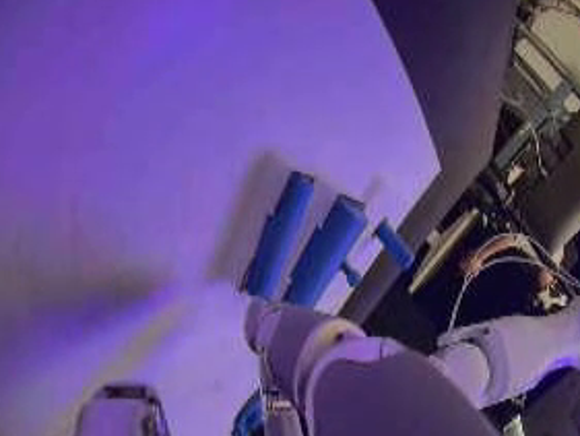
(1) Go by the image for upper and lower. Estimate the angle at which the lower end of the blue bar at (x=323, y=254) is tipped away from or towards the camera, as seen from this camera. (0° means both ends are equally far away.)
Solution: away from the camera by 22 degrees
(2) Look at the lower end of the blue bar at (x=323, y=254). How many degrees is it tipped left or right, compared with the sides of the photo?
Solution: left by 32 degrees
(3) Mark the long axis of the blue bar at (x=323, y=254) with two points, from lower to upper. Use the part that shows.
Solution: (x=291, y=307) and (x=357, y=202)
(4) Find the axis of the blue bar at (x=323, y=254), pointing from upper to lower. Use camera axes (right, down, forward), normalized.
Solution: x=-0.51, y=0.79, z=0.35
